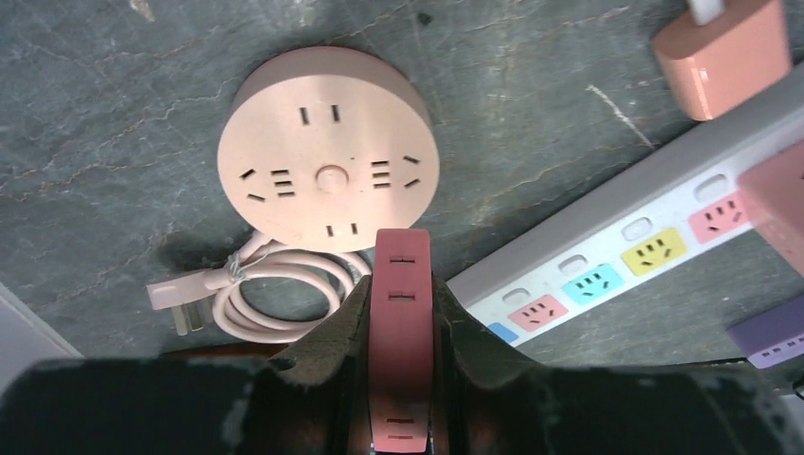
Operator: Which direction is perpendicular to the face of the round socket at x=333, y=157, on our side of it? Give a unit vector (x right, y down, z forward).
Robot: x=0.10, y=0.69, z=-0.72
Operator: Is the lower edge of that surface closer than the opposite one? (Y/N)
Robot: N
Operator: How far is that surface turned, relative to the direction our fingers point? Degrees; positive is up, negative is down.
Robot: 6
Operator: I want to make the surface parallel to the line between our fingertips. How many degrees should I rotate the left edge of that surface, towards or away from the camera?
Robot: turn it 6° away from the camera
